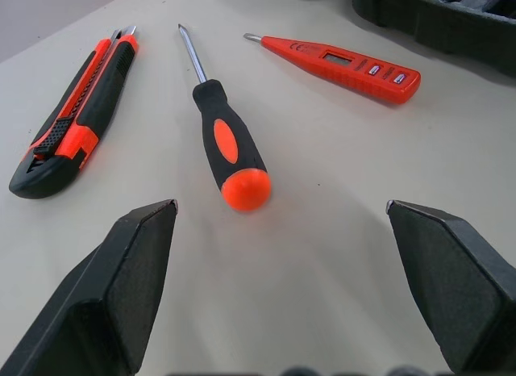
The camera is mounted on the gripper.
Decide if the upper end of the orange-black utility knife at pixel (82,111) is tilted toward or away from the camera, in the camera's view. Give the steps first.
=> Ends: upper (132,24); lower (31,201)
Axis, lower to upper (right, down, forward): x=0.09, y=-0.82, z=0.56
Result: Away.
